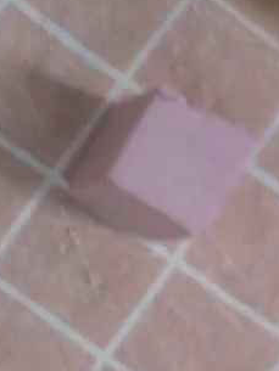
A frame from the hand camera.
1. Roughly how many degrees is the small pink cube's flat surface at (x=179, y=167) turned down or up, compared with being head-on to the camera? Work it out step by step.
Normal (right, down, forward): [0.37, -0.09, -0.92]
Result: Up by 7°.
